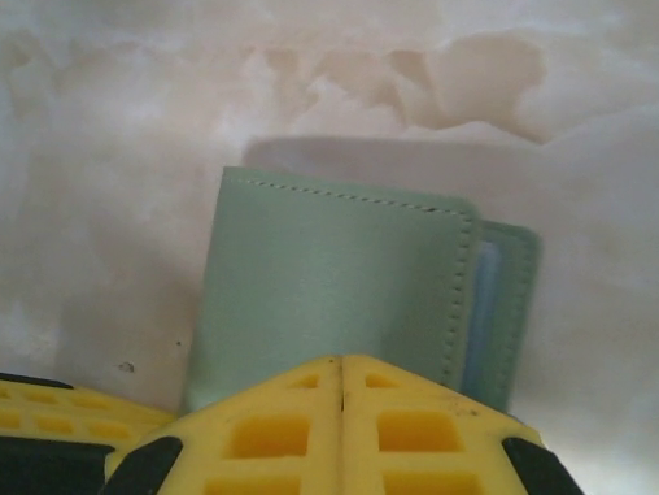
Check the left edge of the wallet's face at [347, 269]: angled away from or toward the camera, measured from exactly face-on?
Away
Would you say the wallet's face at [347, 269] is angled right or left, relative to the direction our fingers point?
Left
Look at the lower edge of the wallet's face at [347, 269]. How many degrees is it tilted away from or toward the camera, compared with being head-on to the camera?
3 deg away
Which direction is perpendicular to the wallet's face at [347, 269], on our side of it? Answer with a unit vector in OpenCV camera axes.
[-0.50, 0.01, -0.87]
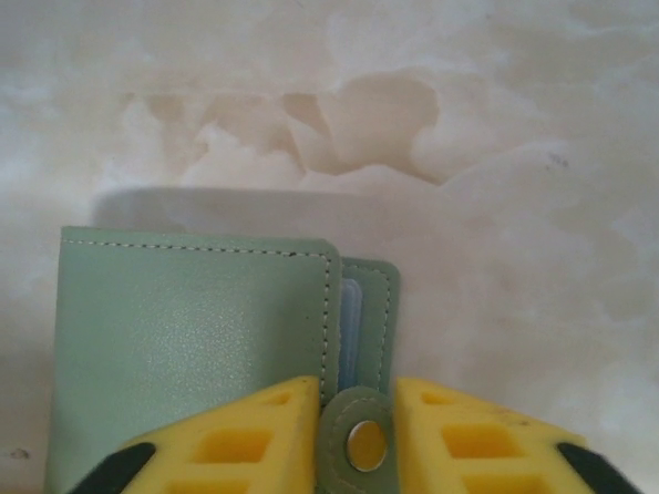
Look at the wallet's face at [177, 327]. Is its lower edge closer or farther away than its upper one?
Farther away
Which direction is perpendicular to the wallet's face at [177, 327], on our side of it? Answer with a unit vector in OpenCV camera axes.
[-0.17, 0.07, -0.98]
